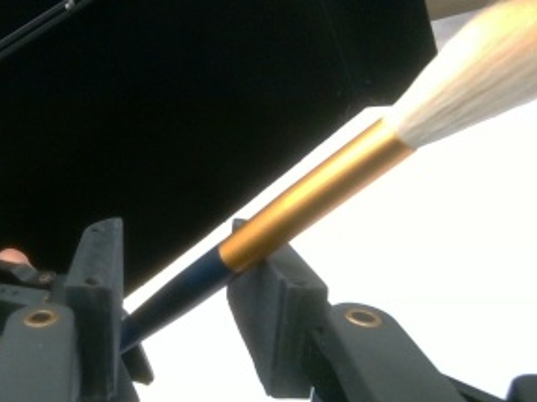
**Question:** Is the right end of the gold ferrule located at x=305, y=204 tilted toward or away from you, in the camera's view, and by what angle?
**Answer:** Toward by 19 degrees

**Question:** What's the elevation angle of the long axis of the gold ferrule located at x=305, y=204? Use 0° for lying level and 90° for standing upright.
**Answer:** 24 degrees

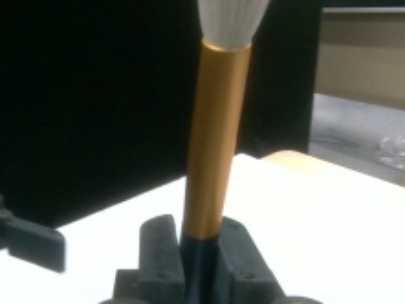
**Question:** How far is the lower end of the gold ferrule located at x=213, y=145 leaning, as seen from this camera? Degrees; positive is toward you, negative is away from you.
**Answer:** -22

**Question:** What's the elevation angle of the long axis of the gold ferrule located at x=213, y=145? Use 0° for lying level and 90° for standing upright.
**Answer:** 79 degrees

